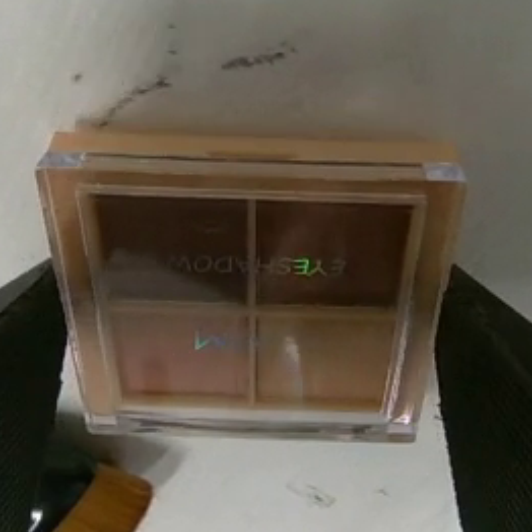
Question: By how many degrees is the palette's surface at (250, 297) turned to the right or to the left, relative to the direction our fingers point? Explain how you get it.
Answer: Normal (right, down, forward): x=-0.05, y=0.61, z=-0.79
Fingers: x=0.02, y=-0.83, z=0.56
Result: 1° to the left.

